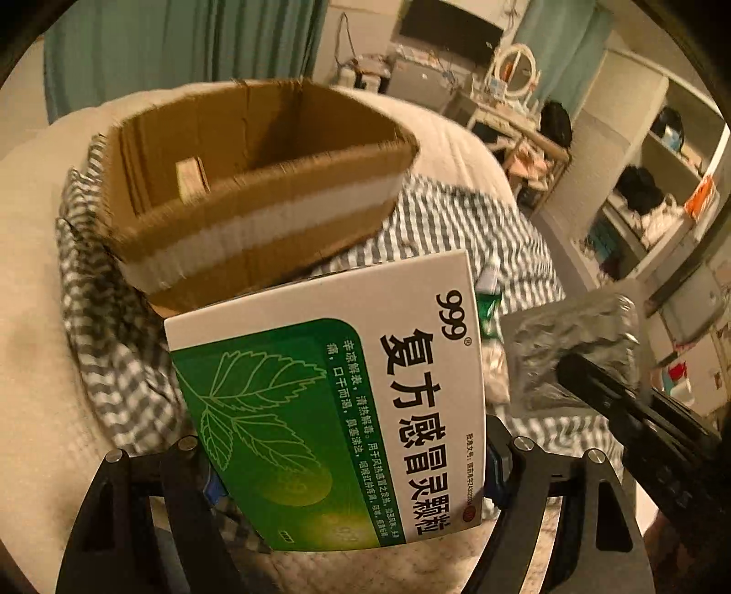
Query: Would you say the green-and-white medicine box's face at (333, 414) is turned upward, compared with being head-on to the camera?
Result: no
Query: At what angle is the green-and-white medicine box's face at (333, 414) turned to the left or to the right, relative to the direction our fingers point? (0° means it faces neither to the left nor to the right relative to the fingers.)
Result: left by 2°
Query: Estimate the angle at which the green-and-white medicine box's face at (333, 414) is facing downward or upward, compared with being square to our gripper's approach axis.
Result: up by 8°
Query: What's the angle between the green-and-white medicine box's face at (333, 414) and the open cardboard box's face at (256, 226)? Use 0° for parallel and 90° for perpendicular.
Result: 68°
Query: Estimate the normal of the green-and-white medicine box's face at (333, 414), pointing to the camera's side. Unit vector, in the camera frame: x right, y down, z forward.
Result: x=0.02, y=0.08, z=-1.00
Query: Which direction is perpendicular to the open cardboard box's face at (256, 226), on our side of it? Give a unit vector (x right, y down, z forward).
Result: x=0.67, y=0.68, z=-0.31
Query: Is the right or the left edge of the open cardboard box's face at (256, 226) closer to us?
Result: left
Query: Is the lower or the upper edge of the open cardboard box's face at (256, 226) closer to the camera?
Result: upper
